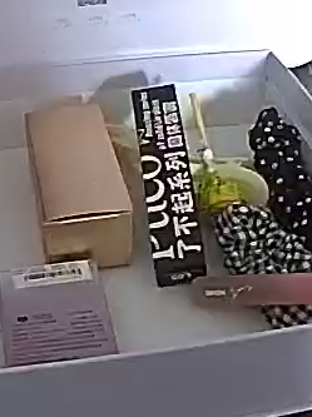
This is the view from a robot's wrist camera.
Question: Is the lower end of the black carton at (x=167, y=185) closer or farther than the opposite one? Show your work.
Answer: Ends: lower (x=181, y=286); upper (x=152, y=85)
Axis, upper to lower (right, down, forward): [0.11, 0.84, -0.54]
Result: closer

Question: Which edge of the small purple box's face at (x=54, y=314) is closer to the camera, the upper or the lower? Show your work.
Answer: Normal (right, down, forward): [0.06, -0.77, -0.64]
Result: the lower edge

